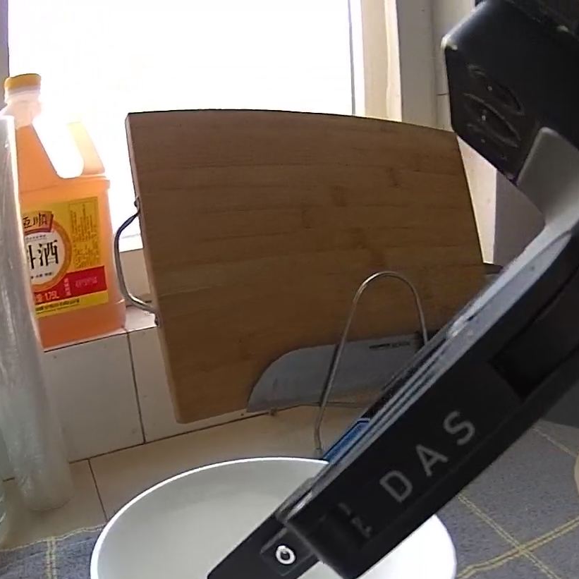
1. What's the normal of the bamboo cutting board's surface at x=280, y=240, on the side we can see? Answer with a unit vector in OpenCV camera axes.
[0.47, -0.15, -0.87]
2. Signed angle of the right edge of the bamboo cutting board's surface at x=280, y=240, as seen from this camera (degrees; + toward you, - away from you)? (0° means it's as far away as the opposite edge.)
-28
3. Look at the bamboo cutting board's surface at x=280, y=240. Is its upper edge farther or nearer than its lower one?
Farther.
